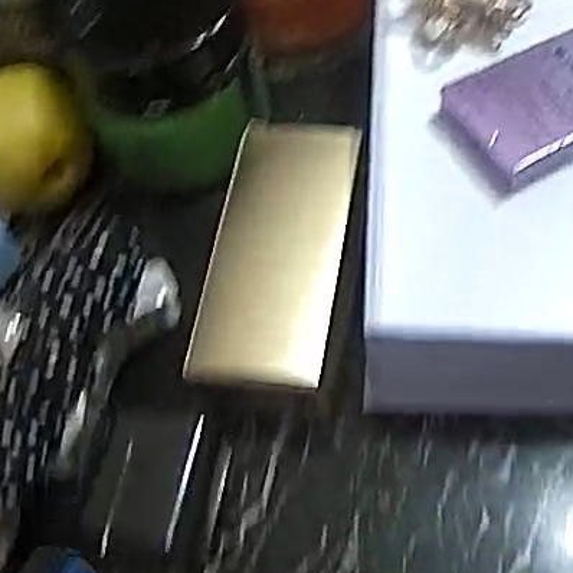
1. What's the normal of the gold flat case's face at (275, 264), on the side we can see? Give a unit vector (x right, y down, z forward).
[-0.15, -0.48, -0.86]
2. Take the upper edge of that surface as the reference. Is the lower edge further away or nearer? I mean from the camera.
nearer
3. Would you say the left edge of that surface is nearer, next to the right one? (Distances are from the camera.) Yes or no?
no
